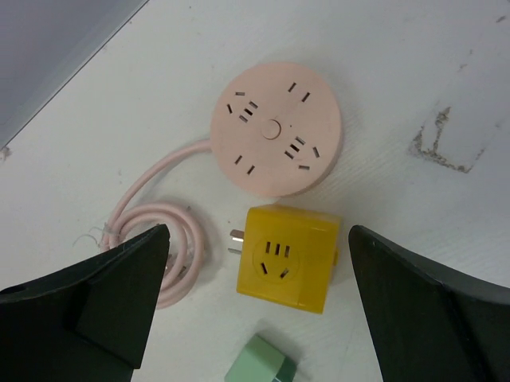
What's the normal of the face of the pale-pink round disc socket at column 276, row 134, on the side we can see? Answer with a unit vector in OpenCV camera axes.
x=-0.31, y=0.01, z=-0.95
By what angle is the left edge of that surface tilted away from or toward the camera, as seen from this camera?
14° away
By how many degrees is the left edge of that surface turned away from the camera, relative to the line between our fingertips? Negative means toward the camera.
17
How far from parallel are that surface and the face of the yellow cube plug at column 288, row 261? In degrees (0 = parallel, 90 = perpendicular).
1°
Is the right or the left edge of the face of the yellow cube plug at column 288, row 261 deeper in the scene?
Left
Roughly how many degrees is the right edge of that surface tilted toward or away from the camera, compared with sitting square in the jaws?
17° toward
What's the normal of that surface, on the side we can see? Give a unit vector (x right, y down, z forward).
x=-0.32, y=0.00, z=-0.95
